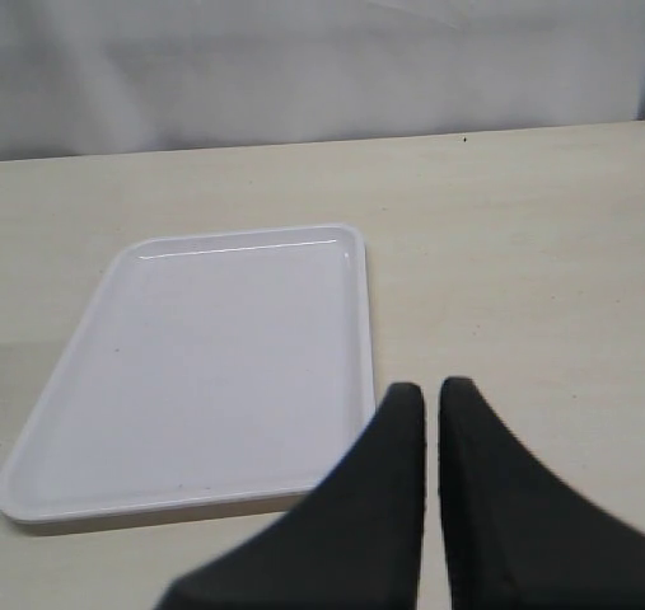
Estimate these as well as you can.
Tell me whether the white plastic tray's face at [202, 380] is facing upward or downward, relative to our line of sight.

up

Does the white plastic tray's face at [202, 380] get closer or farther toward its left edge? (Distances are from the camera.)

farther

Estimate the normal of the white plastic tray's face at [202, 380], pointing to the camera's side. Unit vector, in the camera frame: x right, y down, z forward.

(-0.12, -0.78, -0.61)

